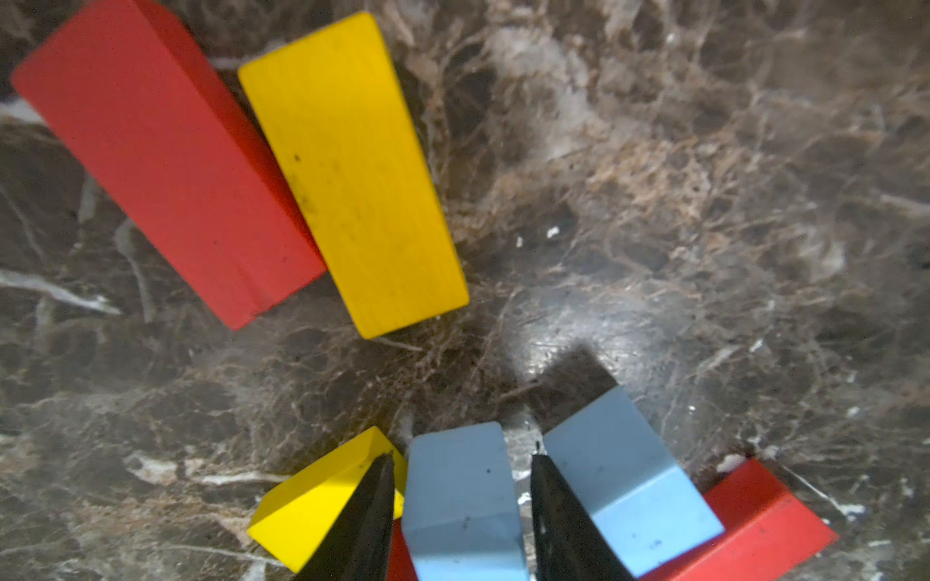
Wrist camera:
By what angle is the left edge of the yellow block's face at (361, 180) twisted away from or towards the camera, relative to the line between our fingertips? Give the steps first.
Normal (right, down, forward): [0.05, 0.33, -0.94]
Line between the fingertips: [1.00, 0.00, 0.01]
Result: Towards the camera by 3 degrees.
